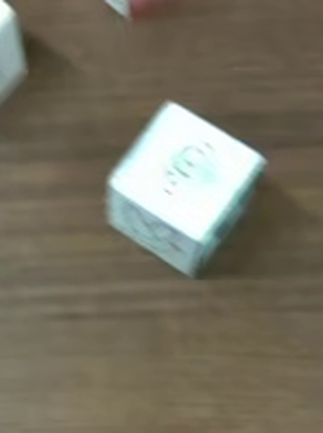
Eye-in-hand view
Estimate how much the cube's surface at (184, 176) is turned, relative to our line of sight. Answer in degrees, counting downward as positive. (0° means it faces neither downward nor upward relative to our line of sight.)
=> -26
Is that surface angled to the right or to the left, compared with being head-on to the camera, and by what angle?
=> right by 3°
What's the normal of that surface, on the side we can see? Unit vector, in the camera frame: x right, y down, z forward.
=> [0.02, -0.39, -0.92]
